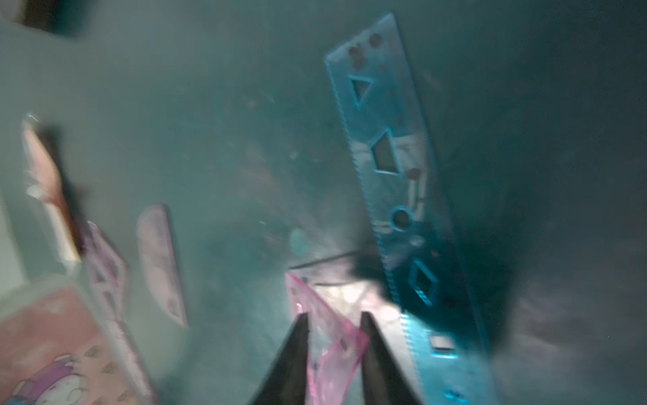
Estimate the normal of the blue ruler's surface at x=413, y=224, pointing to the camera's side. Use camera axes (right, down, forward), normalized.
(-0.50, 0.19, -0.85)
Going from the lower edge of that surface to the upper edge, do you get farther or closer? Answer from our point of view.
Closer
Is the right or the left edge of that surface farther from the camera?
The left edge
